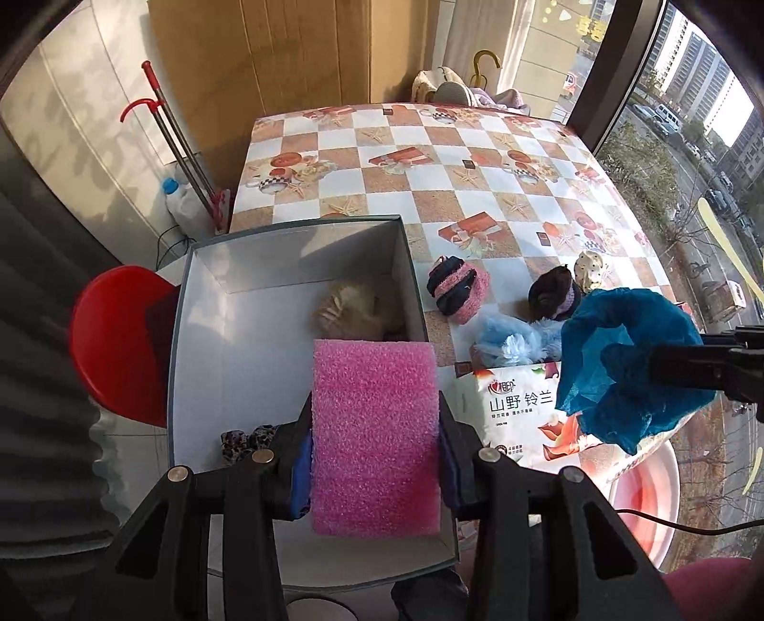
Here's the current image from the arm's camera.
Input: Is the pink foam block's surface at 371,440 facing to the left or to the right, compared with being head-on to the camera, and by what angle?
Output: To the right by 2°
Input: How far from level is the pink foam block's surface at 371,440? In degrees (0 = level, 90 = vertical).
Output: 2°
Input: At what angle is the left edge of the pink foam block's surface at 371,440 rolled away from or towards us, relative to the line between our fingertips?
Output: Towards us by 2°
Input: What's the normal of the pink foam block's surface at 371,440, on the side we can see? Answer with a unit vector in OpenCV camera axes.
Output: x=0.08, y=-0.39, z=-0.92
